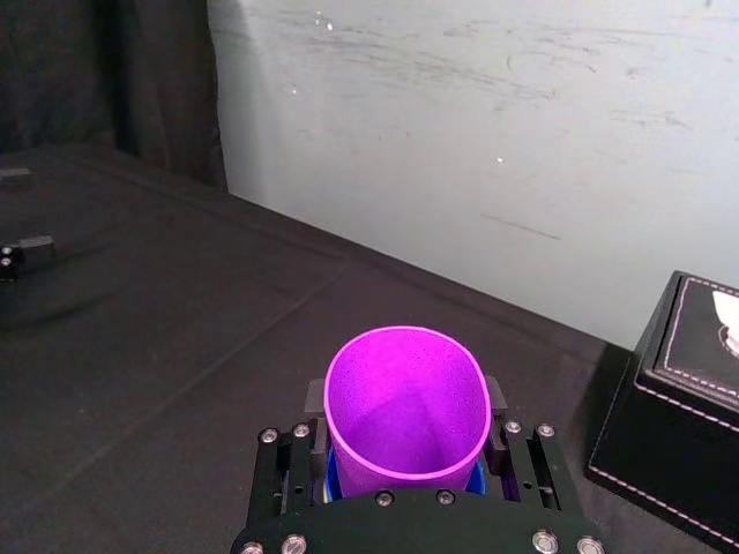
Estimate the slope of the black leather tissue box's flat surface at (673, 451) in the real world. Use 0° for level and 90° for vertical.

89 degrees

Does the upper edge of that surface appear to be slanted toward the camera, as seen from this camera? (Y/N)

Y

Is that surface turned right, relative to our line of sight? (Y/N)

N

